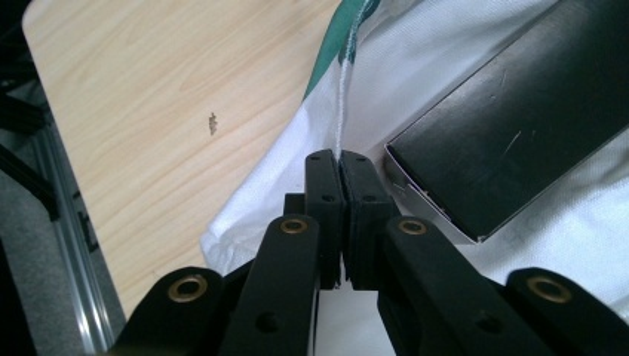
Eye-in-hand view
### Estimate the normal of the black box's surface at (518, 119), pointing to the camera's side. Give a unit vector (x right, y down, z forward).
x=-0.22, y=-0.19, z=-0.96

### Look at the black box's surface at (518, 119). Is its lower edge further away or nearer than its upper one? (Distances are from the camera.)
nearer

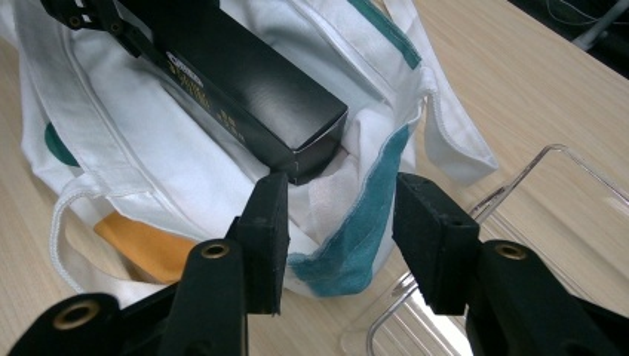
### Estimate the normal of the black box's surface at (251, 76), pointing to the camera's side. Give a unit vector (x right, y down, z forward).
x=0.07, y=-0.41, z=-0.91

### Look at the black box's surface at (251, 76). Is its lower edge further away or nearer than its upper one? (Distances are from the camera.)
nearer

